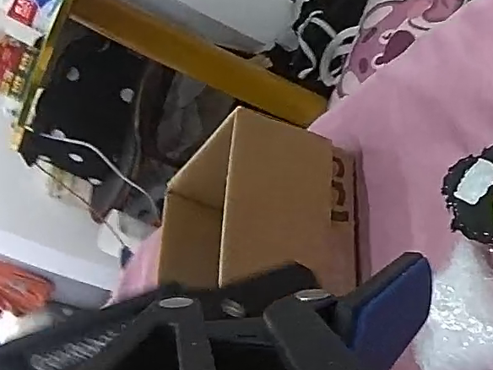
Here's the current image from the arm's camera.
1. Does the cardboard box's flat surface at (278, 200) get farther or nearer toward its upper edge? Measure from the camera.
farther
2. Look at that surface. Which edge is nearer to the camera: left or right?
left
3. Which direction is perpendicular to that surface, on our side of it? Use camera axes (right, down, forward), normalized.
[0.37, -0.40, -0.84]
